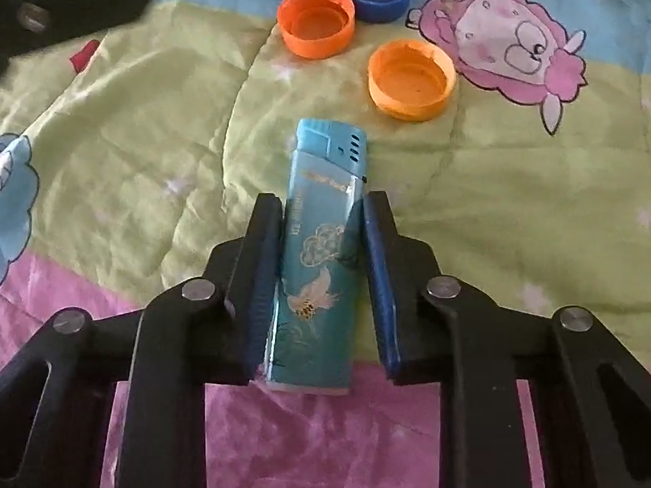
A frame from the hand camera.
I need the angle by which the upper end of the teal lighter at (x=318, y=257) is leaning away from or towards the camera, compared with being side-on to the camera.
away by 10 degrees
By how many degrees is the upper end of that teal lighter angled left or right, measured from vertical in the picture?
right by 5 degrees
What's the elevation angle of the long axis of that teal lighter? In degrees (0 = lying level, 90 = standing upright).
7 degrees
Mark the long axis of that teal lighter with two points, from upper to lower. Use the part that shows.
(x=330, y=120) and (x=306, y=391)
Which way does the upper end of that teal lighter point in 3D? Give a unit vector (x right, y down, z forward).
x=0.08, y=-0.98, z=0.19
